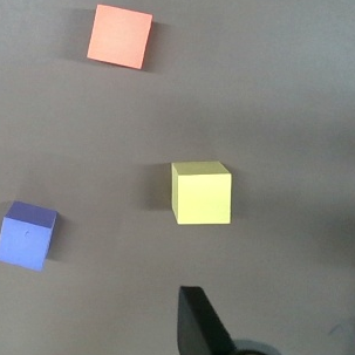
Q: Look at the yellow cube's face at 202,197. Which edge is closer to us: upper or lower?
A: The upper edge
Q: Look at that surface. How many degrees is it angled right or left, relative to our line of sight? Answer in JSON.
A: {"direction": "right", "degrees": 10}
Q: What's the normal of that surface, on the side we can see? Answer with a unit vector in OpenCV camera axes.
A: [0.12, 0.26, -0.96]
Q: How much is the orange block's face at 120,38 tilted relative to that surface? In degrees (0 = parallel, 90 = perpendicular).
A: 2°
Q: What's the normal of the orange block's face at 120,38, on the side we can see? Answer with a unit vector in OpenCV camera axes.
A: [0.15, 0.26, -0.95]
